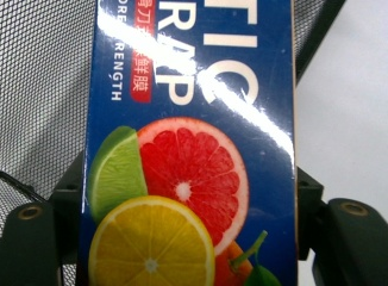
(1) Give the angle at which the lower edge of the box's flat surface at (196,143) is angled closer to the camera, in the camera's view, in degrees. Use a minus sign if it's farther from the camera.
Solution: 6
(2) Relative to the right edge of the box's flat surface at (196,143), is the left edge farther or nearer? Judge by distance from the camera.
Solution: Nearer.
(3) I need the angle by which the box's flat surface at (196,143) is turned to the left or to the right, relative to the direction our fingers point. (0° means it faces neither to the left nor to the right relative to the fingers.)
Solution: 2 deg to the right.
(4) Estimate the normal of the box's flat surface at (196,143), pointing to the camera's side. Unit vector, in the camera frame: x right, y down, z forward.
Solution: x=0.19, y=-0.11, z=-0.98
